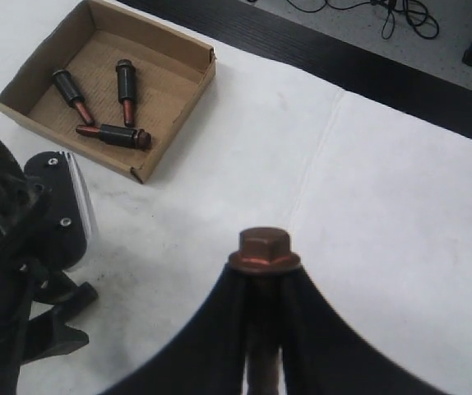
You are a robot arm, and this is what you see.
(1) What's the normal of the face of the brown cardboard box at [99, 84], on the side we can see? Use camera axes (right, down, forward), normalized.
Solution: (-0.02, -0.32, -0.95)
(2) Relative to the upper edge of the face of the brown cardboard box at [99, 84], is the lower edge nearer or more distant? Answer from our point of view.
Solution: nearer
